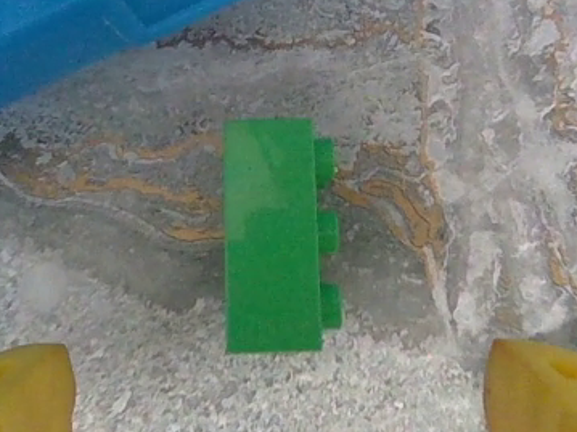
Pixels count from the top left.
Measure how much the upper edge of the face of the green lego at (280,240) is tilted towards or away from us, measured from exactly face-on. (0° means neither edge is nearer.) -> away by 2 deg
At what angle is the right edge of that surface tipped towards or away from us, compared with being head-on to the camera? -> away by 1 deg
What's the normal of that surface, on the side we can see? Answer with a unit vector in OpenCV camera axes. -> [0.03, -0.08, -1.00]
